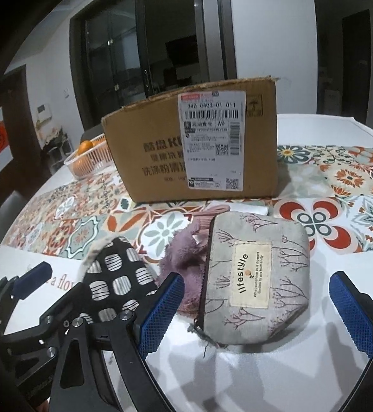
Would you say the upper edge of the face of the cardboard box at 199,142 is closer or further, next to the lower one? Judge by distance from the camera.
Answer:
closer
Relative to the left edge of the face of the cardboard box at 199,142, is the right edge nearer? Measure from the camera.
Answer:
yes
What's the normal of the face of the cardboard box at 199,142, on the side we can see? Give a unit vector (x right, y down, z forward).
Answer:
[-0.29, 0.64, -0.71]
